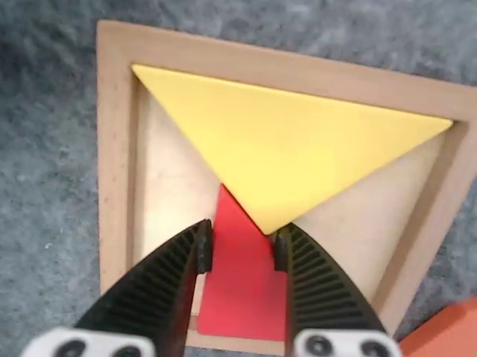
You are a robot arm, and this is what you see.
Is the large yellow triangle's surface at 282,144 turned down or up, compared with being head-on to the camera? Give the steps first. Normal (right, down, forward): x=-0.01, y=0.41, z=-0.91
Result: Down
